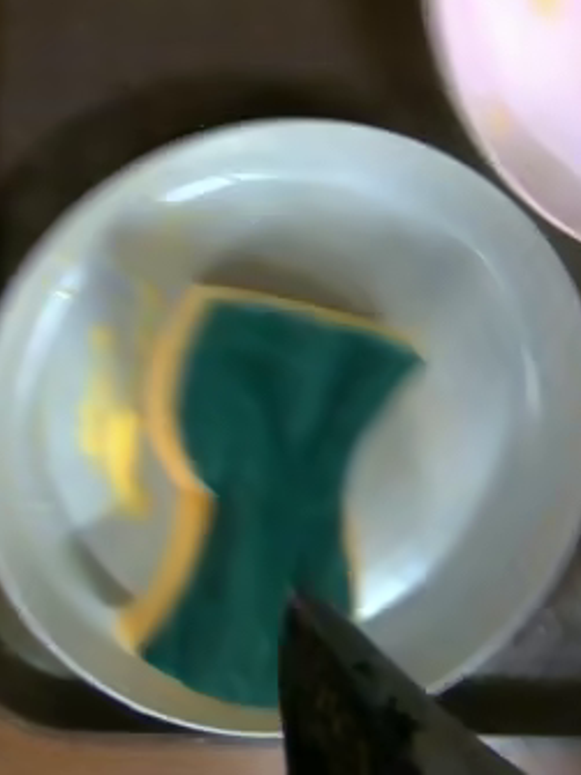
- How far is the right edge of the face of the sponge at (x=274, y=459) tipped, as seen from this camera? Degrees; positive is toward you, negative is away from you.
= -13
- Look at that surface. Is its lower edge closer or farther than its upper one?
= farther
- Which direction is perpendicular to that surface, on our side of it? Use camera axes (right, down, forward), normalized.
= x=0.24, y=0.20, z=-0.95
